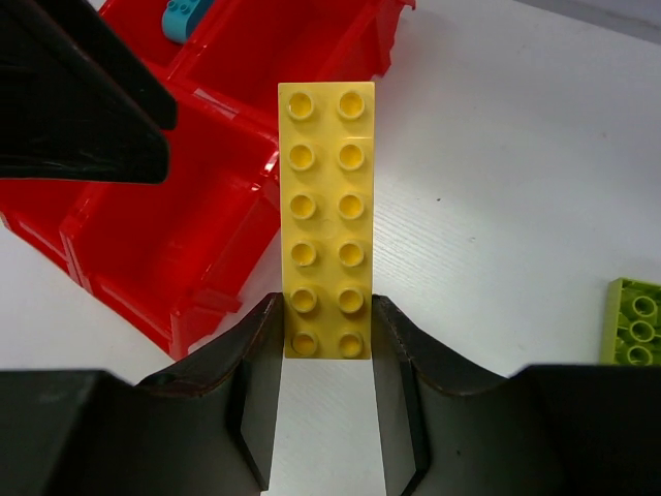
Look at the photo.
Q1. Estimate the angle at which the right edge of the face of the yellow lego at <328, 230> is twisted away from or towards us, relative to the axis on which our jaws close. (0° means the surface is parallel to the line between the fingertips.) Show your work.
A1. Normal (right, down, forward): [-0.07, 0.14, -0.99]
Line between the fingertips: [1.00, -0.01, -0.01]
Result: towards by 3°

